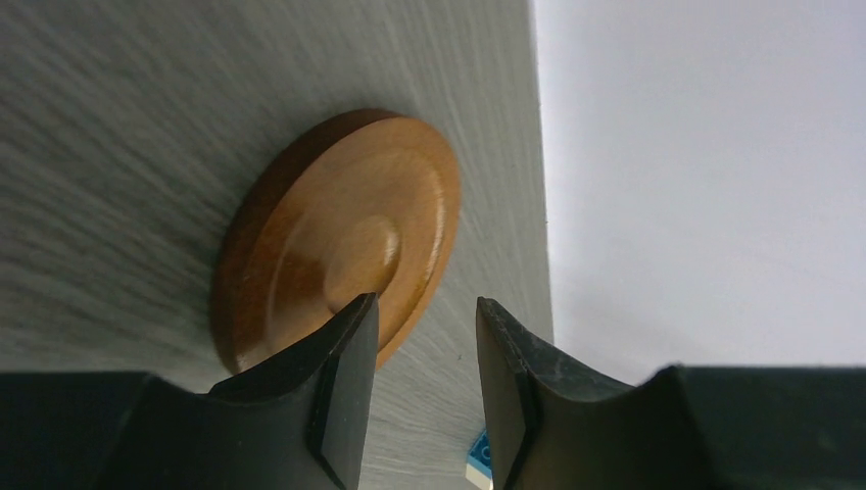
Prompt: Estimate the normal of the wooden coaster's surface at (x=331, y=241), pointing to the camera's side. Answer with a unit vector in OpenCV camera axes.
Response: x=0.77, y=0.42, z=-0.48

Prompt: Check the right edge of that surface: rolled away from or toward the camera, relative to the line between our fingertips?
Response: away from the camera

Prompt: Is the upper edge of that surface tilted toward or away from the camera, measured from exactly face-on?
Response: toward the camera

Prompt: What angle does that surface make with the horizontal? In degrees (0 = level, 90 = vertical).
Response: 3 deg

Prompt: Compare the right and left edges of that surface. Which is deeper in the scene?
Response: the right edge

